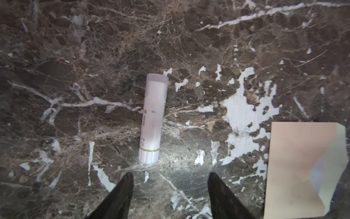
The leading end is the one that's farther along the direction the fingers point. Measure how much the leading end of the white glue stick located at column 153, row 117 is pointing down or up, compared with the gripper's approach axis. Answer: 70° up
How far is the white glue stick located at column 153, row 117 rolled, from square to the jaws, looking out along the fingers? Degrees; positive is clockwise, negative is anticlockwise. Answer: 8
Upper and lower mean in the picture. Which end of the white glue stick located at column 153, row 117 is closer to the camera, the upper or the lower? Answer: upper
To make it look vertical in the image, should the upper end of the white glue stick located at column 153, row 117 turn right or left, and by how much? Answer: turn it 6° left
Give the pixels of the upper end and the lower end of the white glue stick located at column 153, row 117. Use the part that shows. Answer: column 157, row 73 and column 148, row 164
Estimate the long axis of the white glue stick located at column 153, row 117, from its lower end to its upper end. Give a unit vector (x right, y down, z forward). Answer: [0.13, -0.99, -0.11]
